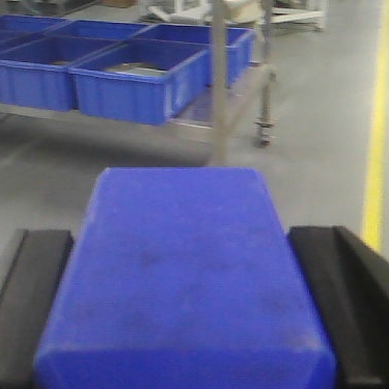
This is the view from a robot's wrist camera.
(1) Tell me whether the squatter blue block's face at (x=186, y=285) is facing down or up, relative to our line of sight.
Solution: Up.
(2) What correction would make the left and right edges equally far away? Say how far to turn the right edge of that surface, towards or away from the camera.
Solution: Turn it towards the camera by 1 degree.
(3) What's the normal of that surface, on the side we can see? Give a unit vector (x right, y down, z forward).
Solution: (0.01, -0.85, -0.53)
